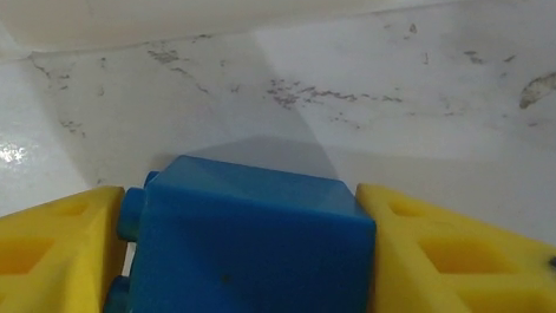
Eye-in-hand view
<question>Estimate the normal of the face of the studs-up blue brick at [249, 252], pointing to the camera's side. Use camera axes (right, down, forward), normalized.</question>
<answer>(0.04, 0.15, -0.99)</answer>
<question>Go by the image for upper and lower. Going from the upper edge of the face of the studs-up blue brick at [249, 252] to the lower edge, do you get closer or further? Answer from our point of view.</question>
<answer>further</answer>
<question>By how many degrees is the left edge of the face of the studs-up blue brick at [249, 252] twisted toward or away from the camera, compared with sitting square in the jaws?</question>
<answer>away from the camera by 3°</answer>
